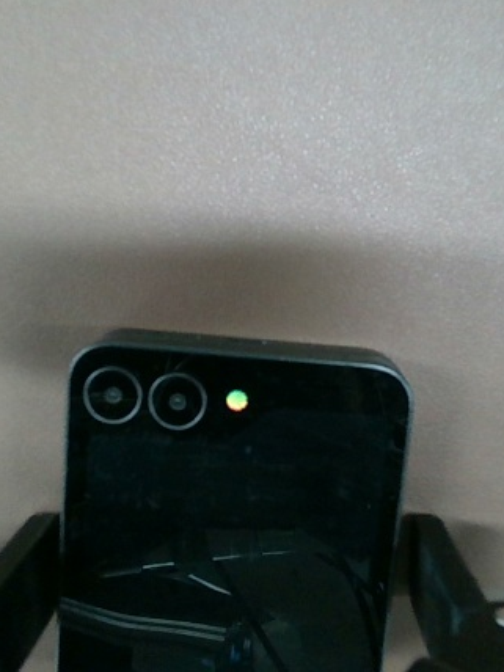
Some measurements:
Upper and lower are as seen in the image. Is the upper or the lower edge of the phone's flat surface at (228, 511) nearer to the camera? The upper edge
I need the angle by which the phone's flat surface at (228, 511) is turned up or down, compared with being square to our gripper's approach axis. Down by 2°
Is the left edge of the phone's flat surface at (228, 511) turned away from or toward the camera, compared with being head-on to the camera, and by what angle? Away from the camera by 3°
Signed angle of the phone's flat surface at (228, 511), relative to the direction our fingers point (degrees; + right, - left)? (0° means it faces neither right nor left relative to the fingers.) 1
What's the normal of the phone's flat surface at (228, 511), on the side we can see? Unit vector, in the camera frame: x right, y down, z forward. [-0.02, 0.18, -0.98]
